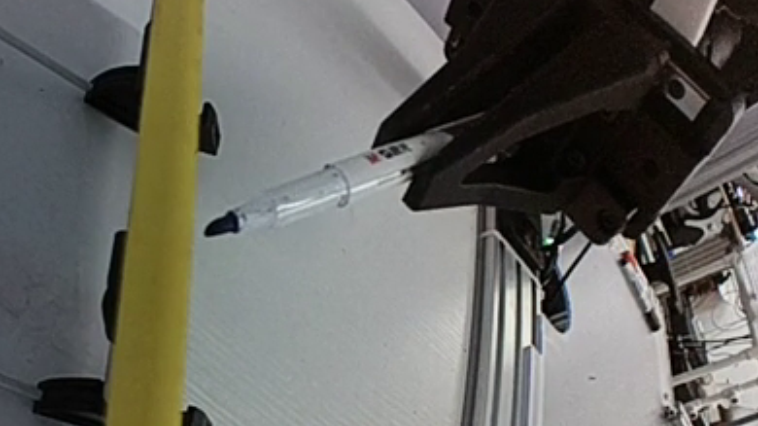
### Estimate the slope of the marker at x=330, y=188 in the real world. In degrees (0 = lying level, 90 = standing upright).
17°

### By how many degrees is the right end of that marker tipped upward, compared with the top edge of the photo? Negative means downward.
22

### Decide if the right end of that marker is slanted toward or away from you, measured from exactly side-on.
away from me

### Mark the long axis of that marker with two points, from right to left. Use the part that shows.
x=453, y=138 and x=206, y=236

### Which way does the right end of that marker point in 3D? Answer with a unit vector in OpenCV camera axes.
(0.67, -0.30, 0.68)

